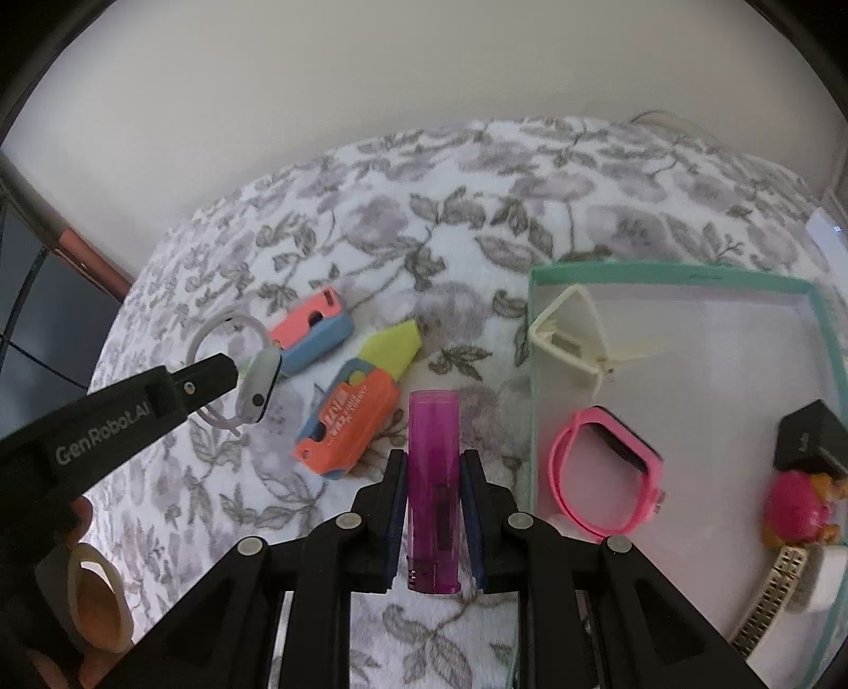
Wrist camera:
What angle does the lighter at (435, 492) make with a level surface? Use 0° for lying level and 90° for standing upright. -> 5°
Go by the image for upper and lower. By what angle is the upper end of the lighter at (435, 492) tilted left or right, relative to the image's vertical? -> right by 2°
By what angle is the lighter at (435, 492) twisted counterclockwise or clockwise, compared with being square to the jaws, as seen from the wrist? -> clockwise by 2°
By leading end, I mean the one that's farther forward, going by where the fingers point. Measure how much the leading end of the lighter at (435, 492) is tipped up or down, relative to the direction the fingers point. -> up by 57°
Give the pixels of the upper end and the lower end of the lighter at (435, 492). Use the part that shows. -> (438, 390) and (431, 593)
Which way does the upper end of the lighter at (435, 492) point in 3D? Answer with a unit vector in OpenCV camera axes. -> [0.04, -0.92, 0.39]
